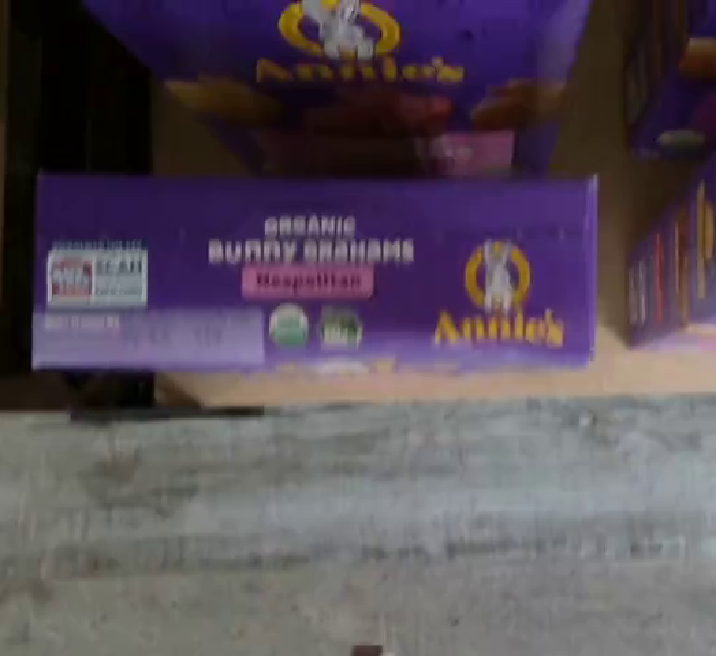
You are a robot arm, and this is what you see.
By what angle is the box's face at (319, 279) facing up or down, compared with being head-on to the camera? up by 7°
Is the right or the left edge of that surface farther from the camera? left
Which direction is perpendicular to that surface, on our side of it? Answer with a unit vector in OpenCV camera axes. x=-0.17, y=-0.07, z=-0.98
